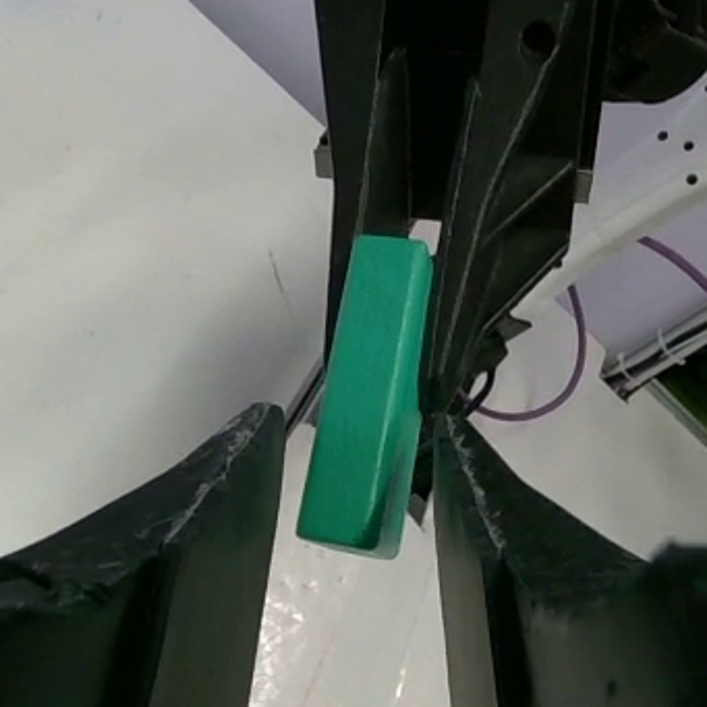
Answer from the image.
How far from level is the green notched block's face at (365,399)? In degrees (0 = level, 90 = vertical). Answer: 49 degrees
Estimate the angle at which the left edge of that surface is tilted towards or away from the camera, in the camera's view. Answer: 10 degrees away
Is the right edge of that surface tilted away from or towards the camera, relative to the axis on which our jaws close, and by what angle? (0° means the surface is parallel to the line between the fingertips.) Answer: 8 degrees towards
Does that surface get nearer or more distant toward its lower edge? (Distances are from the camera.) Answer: nearer
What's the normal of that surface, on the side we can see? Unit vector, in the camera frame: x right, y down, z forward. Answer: (-0.18, -0.34, -0.92)
